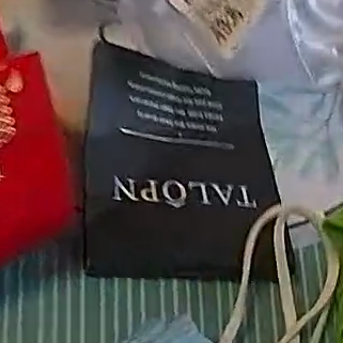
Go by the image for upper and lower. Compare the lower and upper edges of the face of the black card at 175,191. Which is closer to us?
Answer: The lower edge.
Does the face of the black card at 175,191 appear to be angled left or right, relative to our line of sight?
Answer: Right.
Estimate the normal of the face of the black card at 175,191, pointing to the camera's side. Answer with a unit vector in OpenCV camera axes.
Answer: x=0.28, y=-0.47, z=-0.84
